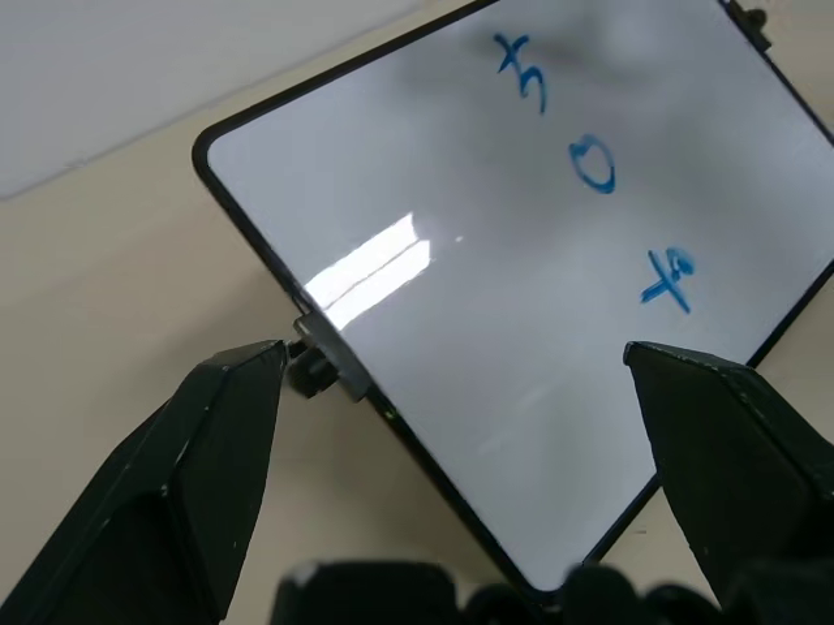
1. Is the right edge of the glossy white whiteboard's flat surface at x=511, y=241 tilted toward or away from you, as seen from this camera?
away
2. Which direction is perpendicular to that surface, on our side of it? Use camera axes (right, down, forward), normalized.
(0.32, -0.25, -0.91)
